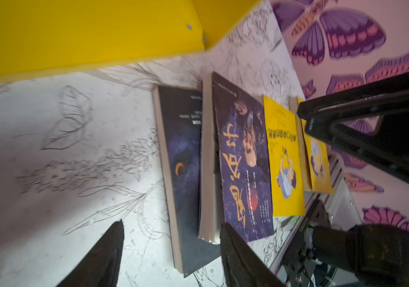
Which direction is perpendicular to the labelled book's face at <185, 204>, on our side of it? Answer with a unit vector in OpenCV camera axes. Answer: (0.70, -0.25, -0.67)
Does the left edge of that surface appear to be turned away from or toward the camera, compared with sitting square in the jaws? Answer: toward
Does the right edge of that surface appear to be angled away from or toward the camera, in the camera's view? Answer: away
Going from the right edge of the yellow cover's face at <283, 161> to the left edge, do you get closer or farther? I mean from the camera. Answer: closer
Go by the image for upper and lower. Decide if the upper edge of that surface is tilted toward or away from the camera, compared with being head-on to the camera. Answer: away
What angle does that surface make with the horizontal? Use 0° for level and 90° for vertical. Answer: 4 degrees
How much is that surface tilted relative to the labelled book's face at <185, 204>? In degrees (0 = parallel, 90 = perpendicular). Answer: 6 degrees
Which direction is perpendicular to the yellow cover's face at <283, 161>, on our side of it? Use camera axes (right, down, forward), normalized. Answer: (0.69, -0.15, -0.71)
